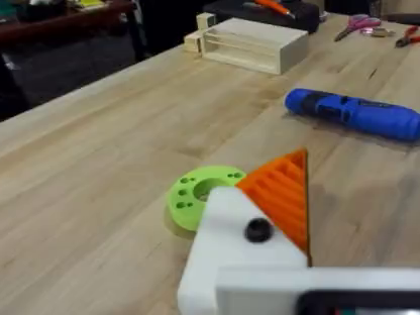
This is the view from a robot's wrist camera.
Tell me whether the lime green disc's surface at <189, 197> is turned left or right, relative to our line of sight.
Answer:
left
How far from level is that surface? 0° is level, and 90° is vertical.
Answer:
0 deg
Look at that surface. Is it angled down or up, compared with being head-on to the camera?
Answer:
up
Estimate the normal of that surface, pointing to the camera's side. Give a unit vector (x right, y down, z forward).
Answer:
(-0.13, -0.80, -0.58)
